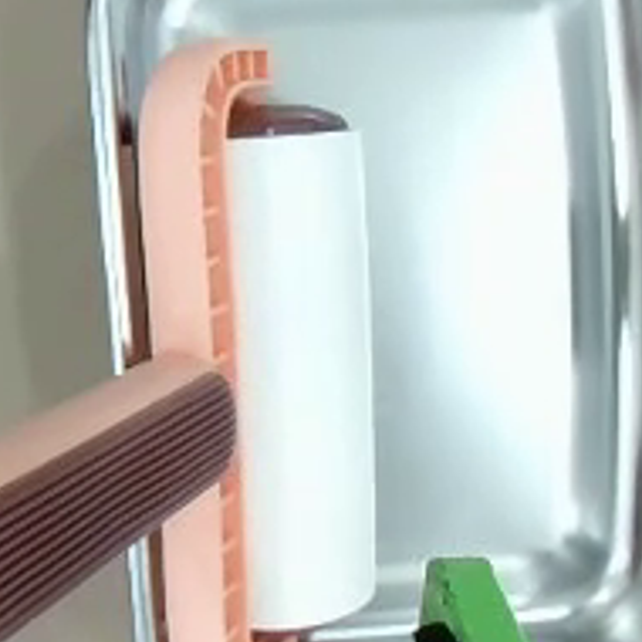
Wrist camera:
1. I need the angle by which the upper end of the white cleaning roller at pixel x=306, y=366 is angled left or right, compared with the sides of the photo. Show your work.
Ends: upper x=293, y=103; lower x=313, y=629
Result: 2° left
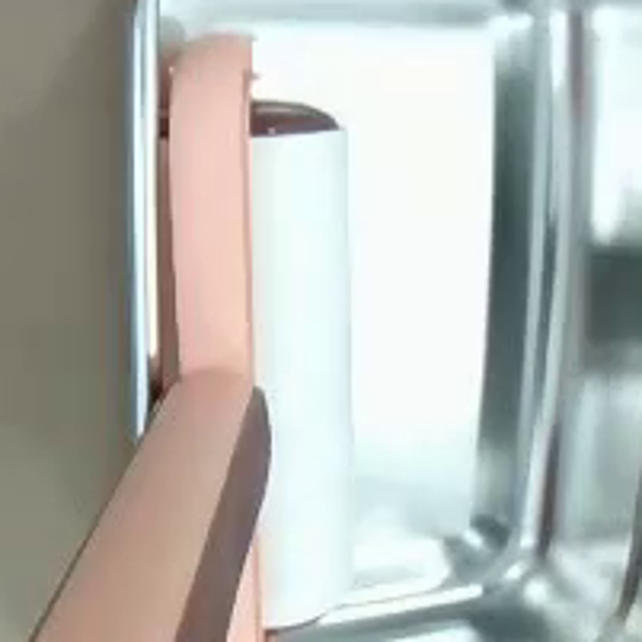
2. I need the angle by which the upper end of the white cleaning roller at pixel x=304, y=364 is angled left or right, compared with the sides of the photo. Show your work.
Ends: upper x=293, y=102; lower x=312, y=626
Result: 2° left
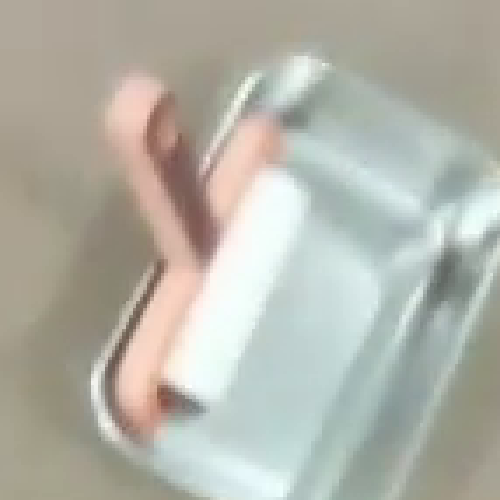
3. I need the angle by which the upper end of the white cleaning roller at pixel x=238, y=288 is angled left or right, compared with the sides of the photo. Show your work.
Ends: upper x=292, y=174; lower x=184, y=402
Result: 25° right
